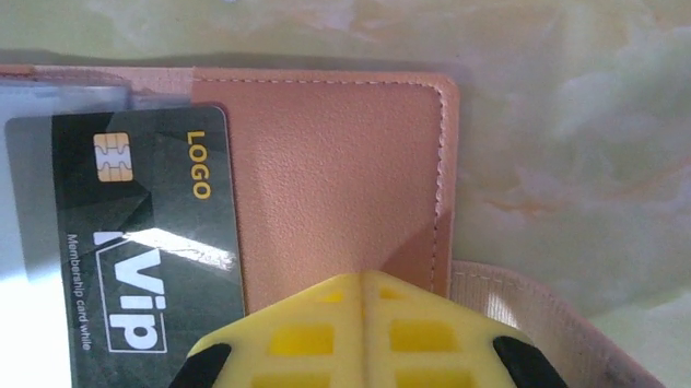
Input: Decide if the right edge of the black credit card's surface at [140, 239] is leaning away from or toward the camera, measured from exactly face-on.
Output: Toward the camera
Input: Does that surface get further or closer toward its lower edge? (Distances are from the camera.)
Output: Further
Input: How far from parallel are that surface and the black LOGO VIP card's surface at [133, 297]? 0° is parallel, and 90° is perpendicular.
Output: 1 degree
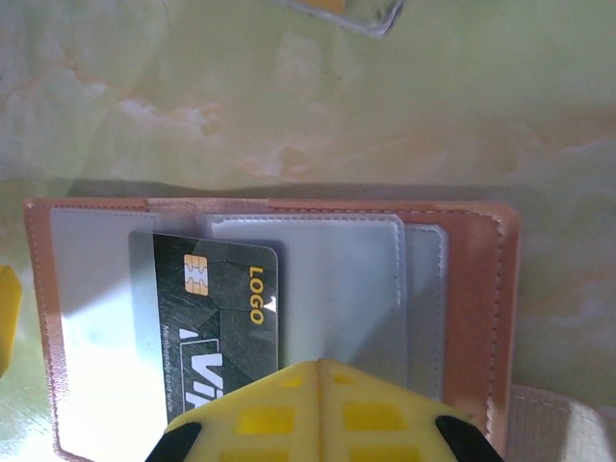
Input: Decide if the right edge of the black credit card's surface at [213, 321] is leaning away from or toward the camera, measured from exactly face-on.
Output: Toward the camera
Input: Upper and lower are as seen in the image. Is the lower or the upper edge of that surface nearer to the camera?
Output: The upper edge
